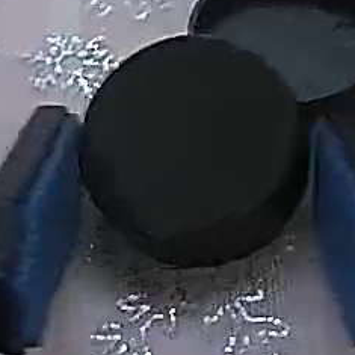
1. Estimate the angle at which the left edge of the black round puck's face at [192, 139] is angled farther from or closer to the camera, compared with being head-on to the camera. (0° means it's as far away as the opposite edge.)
Farther by 3°.
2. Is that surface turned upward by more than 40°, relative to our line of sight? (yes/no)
No.
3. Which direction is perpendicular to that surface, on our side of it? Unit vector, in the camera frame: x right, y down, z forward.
(-0.07, -0.25, -0.97)
